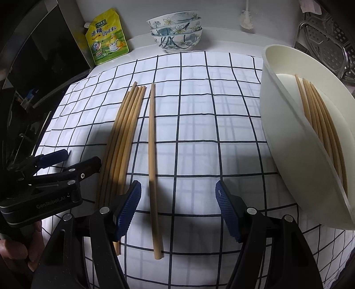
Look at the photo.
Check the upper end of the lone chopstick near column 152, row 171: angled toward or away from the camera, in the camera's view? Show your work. Ends: upper column 153, row 83; lower column 158, row 259
Axis, lower to upper (right, down, forward): (-0.09, -0.87, 0.48)
Result: Away.
